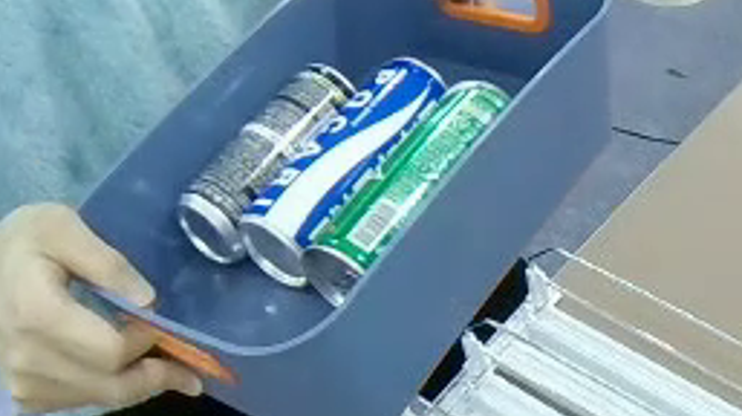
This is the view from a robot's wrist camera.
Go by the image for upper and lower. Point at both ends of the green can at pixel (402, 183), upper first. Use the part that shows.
(492, 80) and (316, 290)
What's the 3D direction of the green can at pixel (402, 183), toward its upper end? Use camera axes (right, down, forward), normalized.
[0.59, -0.71, 0.40]
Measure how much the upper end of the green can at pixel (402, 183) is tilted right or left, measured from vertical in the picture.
Right by 40 degrees.
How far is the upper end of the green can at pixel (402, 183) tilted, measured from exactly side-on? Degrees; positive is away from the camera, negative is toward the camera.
26
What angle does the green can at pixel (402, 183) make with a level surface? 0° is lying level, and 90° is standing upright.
3 degrees.
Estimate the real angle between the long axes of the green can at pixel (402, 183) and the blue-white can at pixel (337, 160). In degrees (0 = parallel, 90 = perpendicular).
2 degrees.
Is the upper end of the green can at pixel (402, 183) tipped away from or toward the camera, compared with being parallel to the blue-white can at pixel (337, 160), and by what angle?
Away by 1 degree.
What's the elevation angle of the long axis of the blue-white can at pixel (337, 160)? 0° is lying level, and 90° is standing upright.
3 degrees.
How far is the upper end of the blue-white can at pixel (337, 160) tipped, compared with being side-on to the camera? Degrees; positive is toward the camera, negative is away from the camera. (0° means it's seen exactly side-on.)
-23
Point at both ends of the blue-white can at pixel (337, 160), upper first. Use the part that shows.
(429, 66) and (250, 258)
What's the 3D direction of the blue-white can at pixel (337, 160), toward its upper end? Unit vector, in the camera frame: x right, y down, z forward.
[0.62, -0.69, 0.38]
